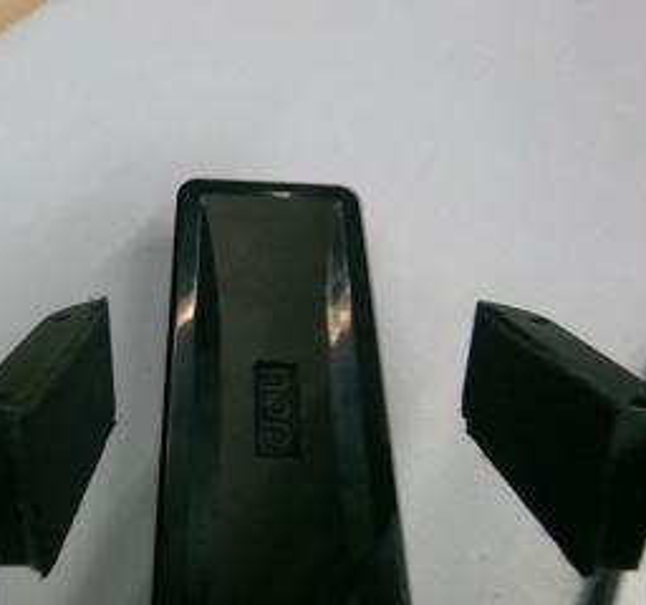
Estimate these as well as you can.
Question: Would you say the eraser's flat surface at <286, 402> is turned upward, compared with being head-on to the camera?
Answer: Yes.

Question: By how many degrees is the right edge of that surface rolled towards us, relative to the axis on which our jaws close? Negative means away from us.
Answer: -3

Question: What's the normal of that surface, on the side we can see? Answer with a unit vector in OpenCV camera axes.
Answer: [0.19, -0.46, -0.87]

